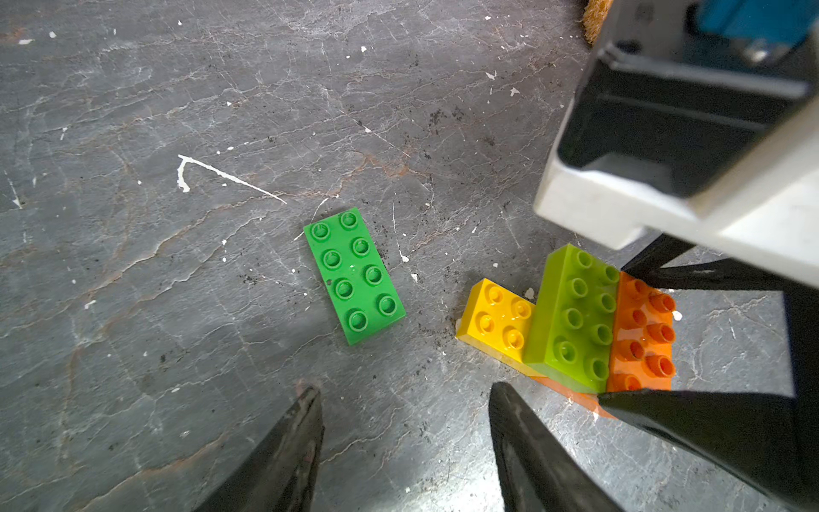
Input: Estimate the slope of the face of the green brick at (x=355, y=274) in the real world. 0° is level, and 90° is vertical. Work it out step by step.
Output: Normal (right, down, forward): [0.18, -0.34, -0.92]
Up: [0.19, -0.34, -0.92]
Result: 1°
